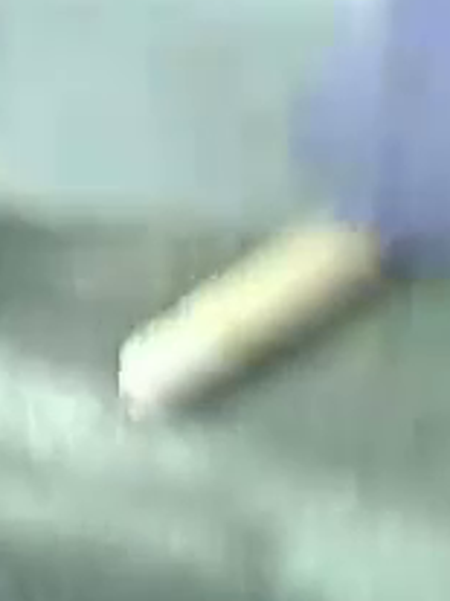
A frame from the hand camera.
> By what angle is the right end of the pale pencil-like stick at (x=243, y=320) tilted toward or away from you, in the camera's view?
36 degrees away
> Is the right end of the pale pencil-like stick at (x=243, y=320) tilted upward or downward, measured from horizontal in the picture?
up
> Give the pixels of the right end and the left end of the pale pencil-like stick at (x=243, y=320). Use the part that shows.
(x=376, y=236) and (x=121, y=397)
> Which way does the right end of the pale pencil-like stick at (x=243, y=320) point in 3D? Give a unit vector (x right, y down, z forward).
[0.68, -0.44, 0.58]
